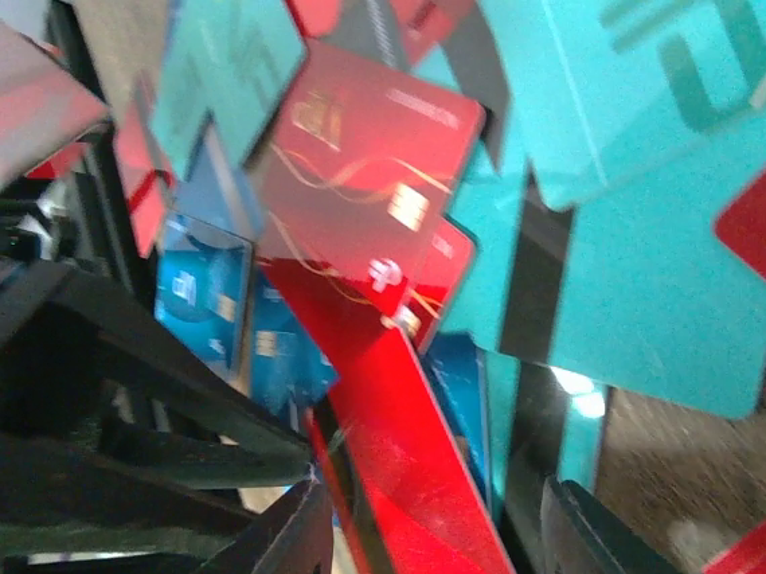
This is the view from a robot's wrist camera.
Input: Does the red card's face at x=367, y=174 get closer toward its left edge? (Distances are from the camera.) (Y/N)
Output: N
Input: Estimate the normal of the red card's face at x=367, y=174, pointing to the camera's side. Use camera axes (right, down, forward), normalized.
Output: (-0.77, -0.05, -0.64)
